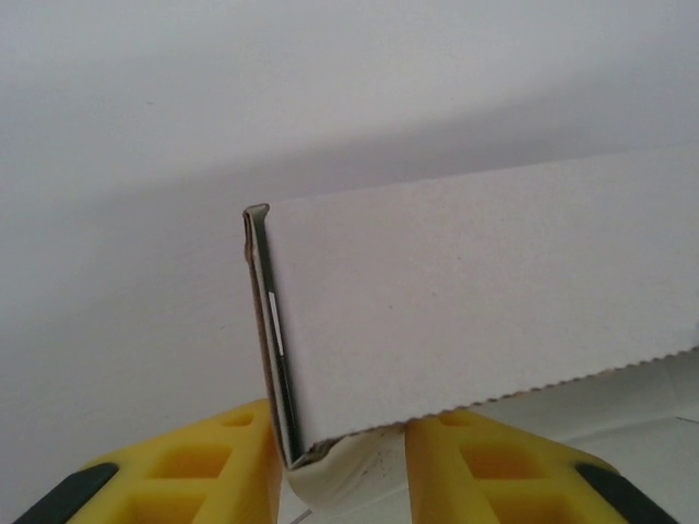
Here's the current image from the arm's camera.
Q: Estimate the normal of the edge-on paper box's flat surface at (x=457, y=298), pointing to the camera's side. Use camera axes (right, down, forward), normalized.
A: [0.04, -0.48, -0.88]
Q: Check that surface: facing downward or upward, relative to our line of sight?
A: Up
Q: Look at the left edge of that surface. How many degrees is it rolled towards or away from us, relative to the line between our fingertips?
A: Towards by 3 deg
